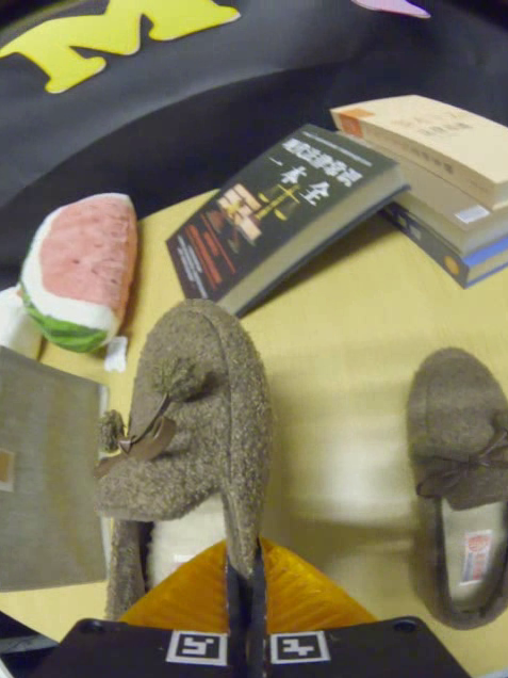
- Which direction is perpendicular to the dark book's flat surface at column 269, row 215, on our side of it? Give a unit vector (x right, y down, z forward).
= (-0.60, -0.24, -0.77)
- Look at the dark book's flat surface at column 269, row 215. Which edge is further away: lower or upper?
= upper
